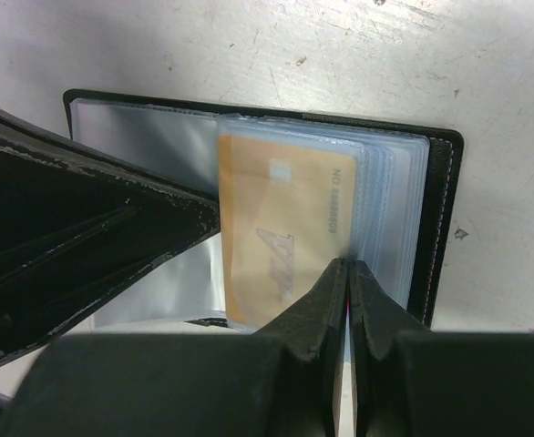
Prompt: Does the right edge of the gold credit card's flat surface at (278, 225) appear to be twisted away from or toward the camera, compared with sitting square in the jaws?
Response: Toward the camera.

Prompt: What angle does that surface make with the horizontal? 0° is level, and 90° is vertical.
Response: 3°.

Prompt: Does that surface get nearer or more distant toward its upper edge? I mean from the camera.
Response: Nearer.

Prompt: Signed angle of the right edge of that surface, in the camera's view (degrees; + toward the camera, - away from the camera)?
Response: 25

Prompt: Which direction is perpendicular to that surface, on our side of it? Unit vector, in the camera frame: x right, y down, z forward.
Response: [-0.42, 0.34, -0.84]

